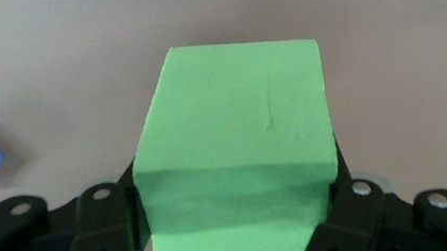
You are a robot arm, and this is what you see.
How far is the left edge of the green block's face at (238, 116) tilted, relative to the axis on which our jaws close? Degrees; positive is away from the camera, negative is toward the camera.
2
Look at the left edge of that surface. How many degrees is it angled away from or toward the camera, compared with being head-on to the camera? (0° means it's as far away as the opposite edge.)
away by 8°
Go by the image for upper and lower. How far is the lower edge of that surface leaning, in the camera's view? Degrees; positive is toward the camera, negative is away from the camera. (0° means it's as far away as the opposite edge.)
49
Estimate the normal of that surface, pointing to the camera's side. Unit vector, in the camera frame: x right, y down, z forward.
x=-0.11, y=-0.74, z=-0.66
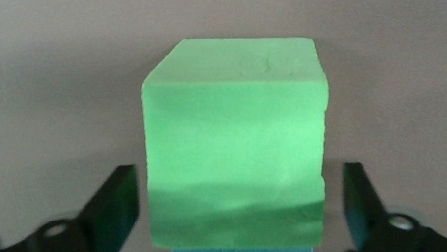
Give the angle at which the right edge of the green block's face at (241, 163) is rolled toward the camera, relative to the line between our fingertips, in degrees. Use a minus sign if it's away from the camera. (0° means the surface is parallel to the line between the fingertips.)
0
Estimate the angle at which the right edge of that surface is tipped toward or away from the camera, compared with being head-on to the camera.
toward by 3°
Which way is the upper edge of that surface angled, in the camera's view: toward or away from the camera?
toward
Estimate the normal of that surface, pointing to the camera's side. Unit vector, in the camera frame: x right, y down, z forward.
x=-0.09, y=0.41, z=-0.91
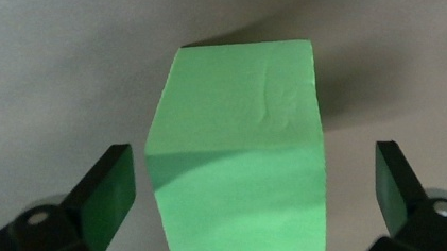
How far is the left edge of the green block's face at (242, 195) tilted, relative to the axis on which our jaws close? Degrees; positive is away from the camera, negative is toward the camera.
1
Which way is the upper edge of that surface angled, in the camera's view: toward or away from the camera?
toward
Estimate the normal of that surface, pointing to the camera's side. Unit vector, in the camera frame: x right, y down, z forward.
x=-0.12, y=0.69, z=-0.71
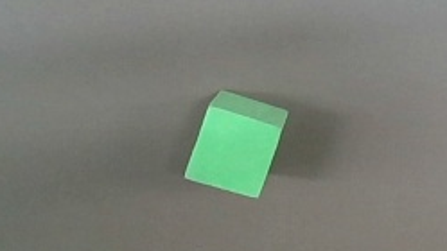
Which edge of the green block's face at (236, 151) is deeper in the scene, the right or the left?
left
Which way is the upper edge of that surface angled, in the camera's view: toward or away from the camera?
toward
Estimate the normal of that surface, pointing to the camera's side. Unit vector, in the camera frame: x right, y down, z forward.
x=-0.20, y=0.21, z=-0.96
